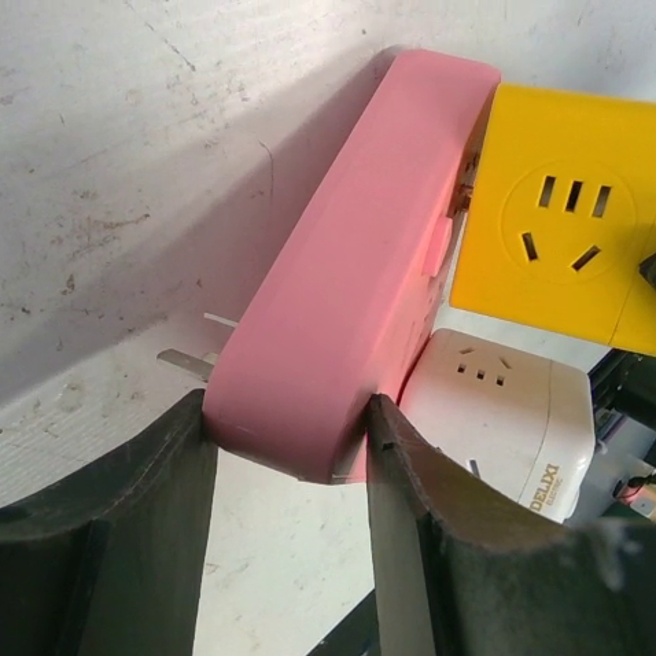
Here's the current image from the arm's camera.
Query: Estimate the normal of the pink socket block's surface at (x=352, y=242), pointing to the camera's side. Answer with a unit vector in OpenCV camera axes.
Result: x=-0.01, y=-0.49, z=-0.87
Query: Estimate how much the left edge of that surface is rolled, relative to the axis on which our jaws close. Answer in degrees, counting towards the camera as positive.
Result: -2
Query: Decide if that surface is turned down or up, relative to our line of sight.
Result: up
